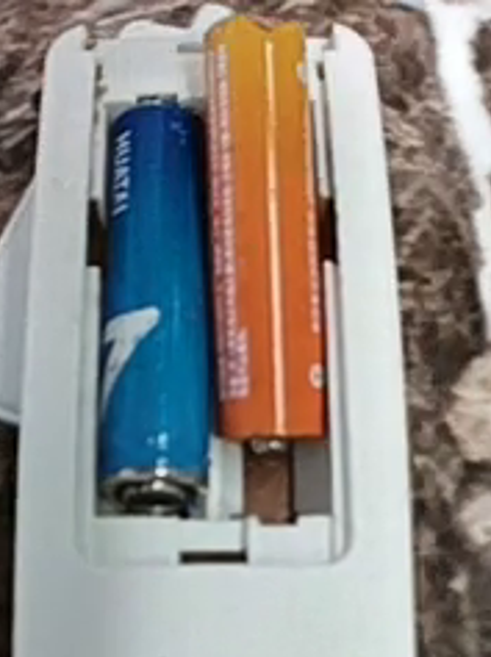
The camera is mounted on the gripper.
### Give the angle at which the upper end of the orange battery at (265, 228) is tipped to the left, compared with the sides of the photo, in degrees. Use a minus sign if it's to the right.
2

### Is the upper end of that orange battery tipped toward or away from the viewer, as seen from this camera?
away from the viewer

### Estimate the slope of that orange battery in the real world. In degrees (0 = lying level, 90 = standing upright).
8°

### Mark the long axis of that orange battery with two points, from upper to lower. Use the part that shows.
(255, 17) and (271, 439)

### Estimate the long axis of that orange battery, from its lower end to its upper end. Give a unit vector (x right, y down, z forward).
x=-0.02, y=-0.95, z=0.30

